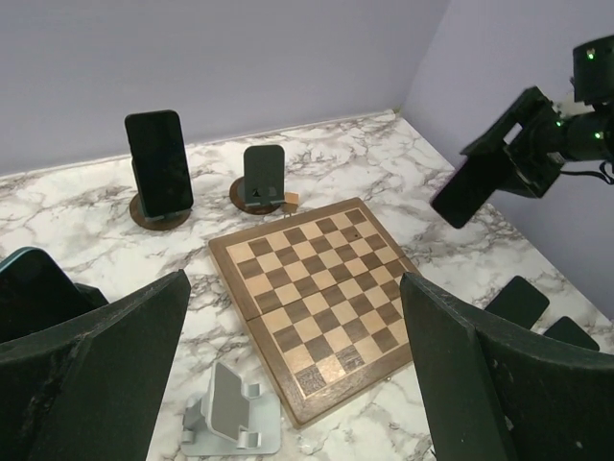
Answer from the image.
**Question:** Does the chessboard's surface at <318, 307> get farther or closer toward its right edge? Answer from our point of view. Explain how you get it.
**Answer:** Normal (right, down, forward): [0.21, -0.63, -0.75]
Result: Farther.

